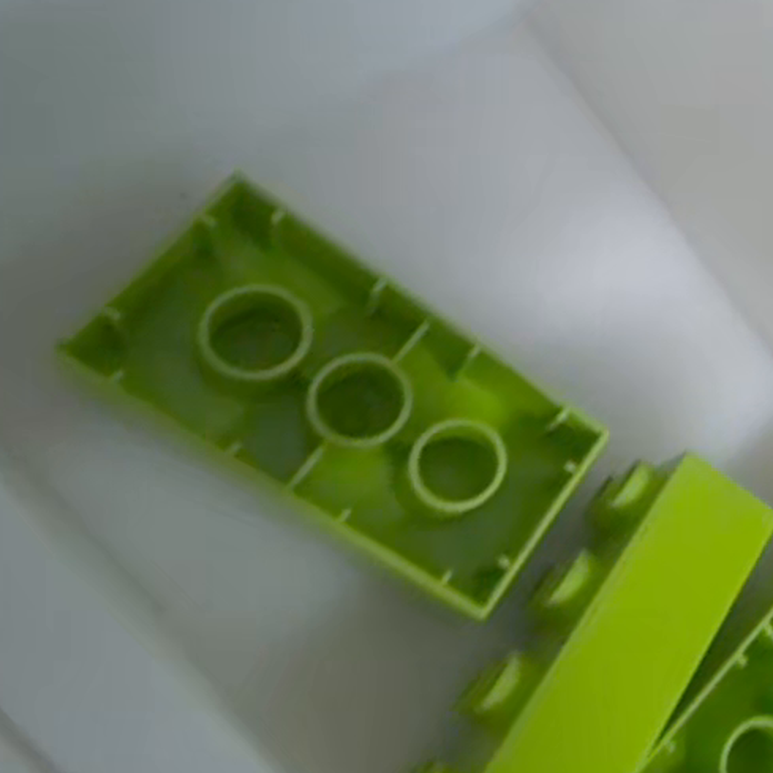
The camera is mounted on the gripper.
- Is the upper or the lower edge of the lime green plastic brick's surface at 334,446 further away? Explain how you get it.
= Normal (right, down, forward): (0.10, -0.20, -0.97)
Result: Upper.
